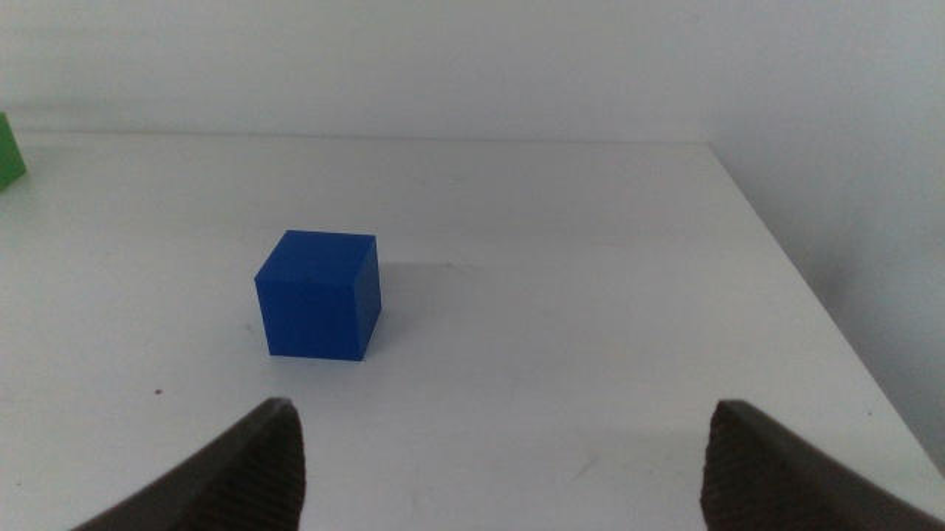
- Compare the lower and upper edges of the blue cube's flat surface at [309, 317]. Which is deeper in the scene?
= Lower.
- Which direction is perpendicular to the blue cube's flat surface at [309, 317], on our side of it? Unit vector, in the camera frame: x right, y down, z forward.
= x=-0.07, y=0.57, z=-0.82
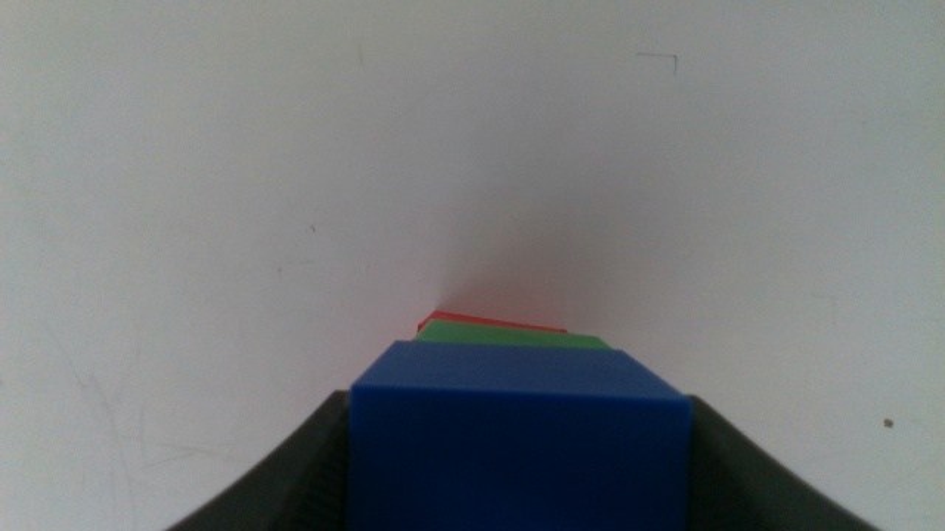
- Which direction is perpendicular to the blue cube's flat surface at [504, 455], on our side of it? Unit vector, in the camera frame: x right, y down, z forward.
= x=0.02, y=0.13, z=-0.99
